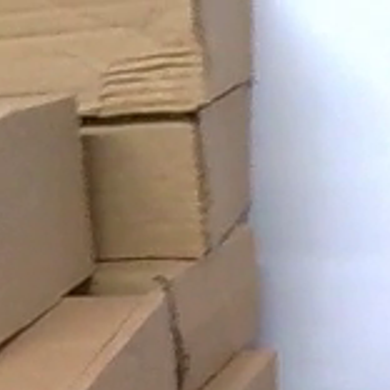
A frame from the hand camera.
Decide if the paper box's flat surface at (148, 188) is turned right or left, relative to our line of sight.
Left
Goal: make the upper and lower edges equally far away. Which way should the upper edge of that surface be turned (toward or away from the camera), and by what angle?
Turn it 11 degrees away from the camera
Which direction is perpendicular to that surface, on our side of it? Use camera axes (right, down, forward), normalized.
[-0.15, 0.20, -0.97]
